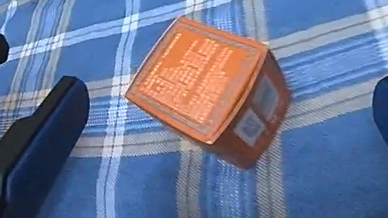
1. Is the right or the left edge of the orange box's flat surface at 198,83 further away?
left
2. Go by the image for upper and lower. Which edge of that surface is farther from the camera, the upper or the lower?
upper
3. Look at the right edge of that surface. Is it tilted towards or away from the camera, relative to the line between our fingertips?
towards
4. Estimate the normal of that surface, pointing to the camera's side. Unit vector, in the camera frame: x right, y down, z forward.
[-0.40, -0.37, -0.84]
